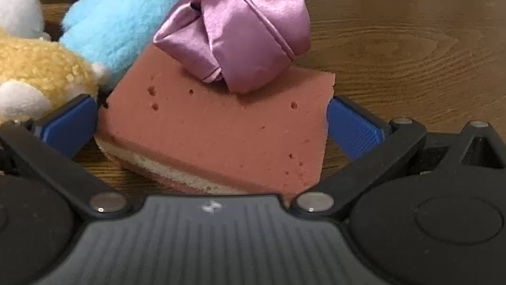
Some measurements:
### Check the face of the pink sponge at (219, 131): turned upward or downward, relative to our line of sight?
up

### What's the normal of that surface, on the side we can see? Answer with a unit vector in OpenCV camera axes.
x=0.11, y=-0.51, z=-0.85

